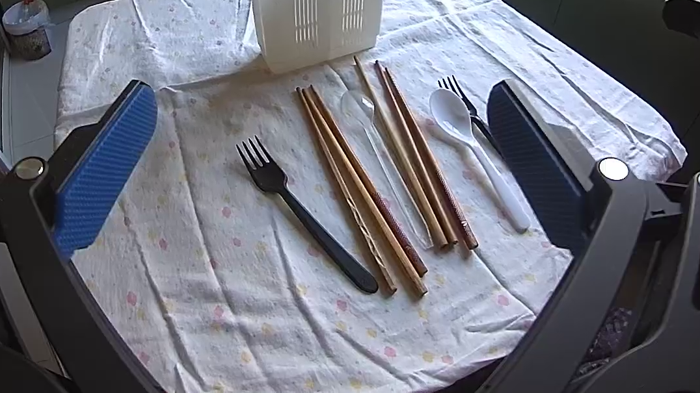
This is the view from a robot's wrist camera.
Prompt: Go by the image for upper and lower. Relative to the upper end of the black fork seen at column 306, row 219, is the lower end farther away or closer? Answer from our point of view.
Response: closer

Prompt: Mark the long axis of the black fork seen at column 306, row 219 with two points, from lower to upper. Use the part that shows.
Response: column 376, row 291 and column 241, row 141

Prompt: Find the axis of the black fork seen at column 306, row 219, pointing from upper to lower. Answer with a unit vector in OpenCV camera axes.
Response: [0.65, 0.67, -0.36]

